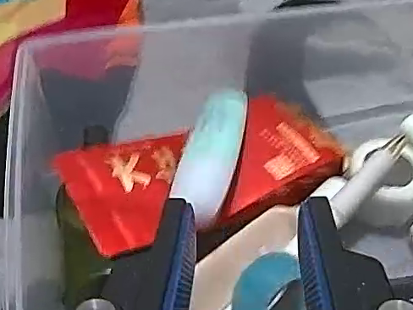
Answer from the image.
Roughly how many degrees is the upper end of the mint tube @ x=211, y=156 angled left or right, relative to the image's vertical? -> 17° right
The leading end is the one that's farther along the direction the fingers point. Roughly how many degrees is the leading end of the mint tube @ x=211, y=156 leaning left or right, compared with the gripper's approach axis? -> 13° right
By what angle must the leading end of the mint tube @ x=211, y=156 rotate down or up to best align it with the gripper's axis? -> Turn it 29° down
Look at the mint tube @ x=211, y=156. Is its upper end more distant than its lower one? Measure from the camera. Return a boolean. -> True
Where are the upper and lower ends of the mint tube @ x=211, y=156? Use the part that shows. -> x=232, y=89 and x=191, y=224
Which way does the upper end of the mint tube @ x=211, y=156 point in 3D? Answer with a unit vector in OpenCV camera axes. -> [0.24, -0.77, 0.59]
